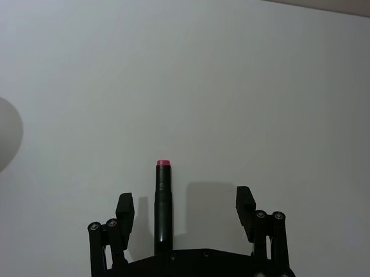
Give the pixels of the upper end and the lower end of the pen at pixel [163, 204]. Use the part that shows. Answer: [163, 160] and [162, 253]
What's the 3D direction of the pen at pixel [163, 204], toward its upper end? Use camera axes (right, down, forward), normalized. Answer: (-0.02, -0.95, 0.32)
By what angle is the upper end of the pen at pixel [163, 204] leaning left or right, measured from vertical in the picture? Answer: Right by 1°
